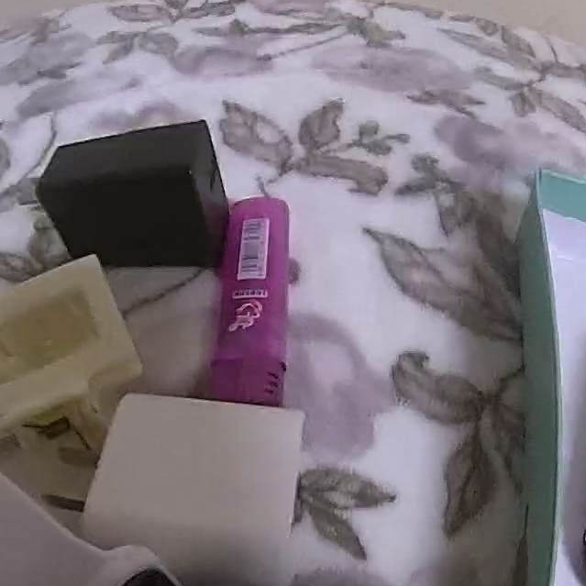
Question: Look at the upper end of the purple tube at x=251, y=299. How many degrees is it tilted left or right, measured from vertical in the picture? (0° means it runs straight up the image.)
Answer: Right by 4 deg.

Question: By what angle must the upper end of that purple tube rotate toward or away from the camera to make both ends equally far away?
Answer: Turn it toward the camera by 41 deg.

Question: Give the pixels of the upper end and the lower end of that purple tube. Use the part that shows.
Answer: x=257, y=196 and x=243, y=403

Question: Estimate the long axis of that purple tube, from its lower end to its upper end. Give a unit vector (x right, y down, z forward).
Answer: x=0.02, y=-0.76, z=0.65

